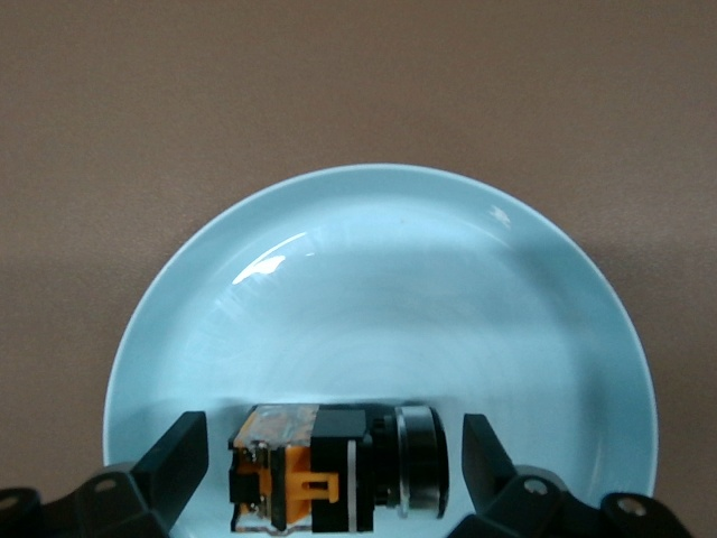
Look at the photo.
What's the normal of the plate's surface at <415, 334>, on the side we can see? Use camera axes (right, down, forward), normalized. (-0.02, 0.05, -1.00)
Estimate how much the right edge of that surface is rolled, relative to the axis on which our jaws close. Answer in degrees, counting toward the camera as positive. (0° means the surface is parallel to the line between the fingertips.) 0
